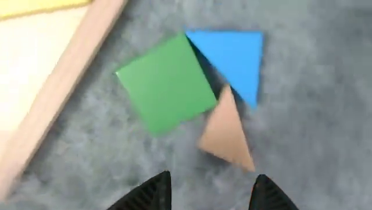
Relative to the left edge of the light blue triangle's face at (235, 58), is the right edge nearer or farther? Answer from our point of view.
farther
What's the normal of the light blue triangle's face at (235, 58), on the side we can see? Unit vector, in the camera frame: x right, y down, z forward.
[0.08, 0.24, -0.97]
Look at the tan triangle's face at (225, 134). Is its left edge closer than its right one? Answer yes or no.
yes
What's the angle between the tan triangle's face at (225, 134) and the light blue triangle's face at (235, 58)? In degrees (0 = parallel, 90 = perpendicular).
3 degrees
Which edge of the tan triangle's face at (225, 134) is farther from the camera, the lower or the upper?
the lower edge
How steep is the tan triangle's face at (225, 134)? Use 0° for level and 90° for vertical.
2 degrees
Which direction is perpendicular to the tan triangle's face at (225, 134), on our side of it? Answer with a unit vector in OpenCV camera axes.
[0.13, 0.22, -0.97]
